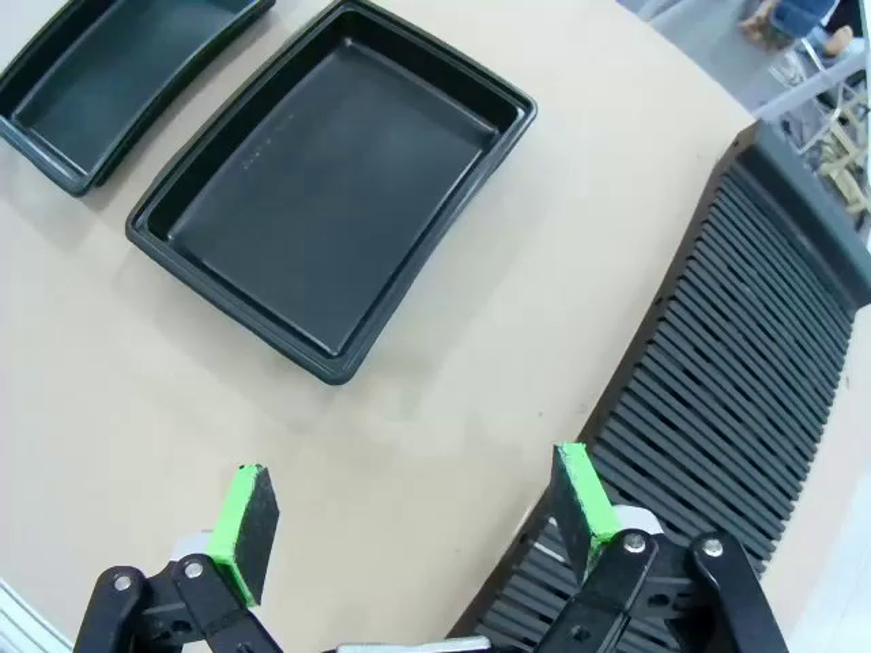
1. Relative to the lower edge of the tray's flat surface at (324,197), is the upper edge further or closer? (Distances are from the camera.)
Further.
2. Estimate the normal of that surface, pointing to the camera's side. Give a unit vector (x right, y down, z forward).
x=0.19, y=-0.15, z=-0.97
